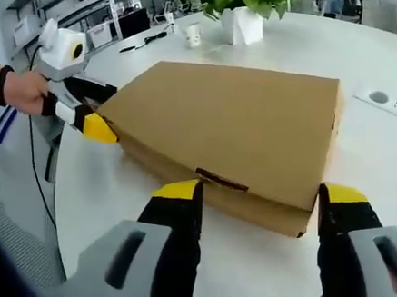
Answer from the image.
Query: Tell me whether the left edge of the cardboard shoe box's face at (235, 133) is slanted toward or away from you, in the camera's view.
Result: Away from me.
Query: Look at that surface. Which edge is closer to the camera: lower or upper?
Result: The lower edge.
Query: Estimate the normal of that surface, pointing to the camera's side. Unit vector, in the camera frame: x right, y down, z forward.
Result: (-0.32, -0.61, -0.73)
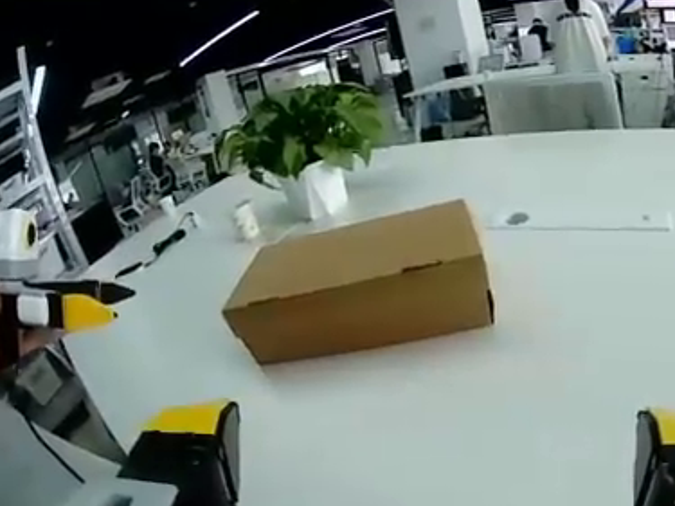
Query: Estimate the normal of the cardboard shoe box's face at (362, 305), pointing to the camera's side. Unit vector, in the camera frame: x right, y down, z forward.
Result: (-0.16, 0.49, -0.85)
